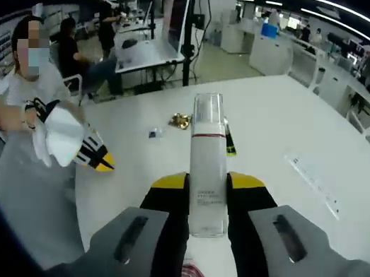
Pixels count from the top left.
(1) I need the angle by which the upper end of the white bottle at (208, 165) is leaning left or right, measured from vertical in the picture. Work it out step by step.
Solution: Ends: upper (210, 93); lower (207, 236)
Result: Right by 1°
